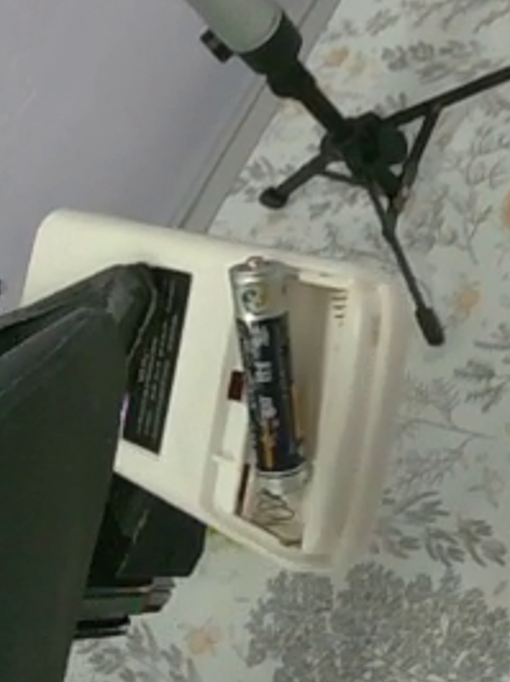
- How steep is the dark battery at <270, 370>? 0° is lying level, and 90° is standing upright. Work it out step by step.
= Ends: lower <282, 487>; upper <258, 256>
Axis, upper to lower (right, down, forward): [0.11, 0.97, 0.22]
Up: [-0.58, -0.44, -0.69]
Result: 40 degrees
